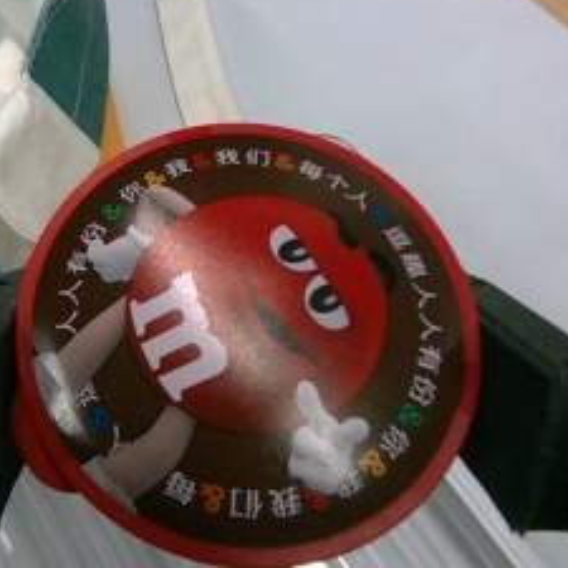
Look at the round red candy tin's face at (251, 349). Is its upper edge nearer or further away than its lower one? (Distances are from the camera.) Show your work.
Normal (right, down, forward): [0.19, -0.31, -0.93]
Result: further away
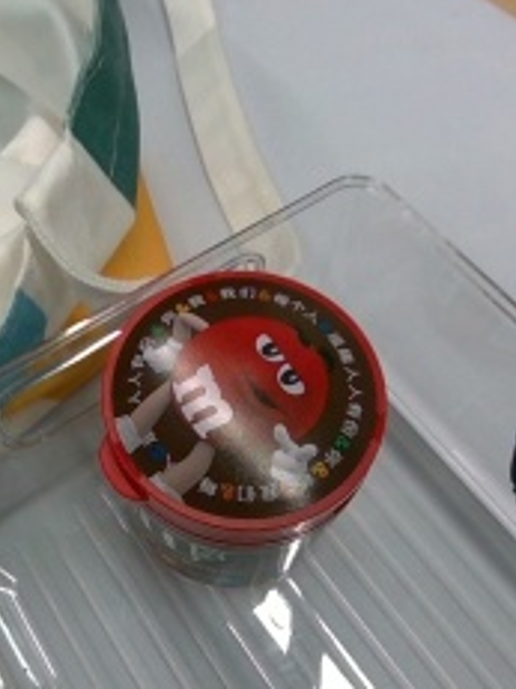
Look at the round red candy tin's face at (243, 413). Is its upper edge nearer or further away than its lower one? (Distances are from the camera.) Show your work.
Normal (right, down, forward): [0.07, -0.47, -0.88]
Result: further away
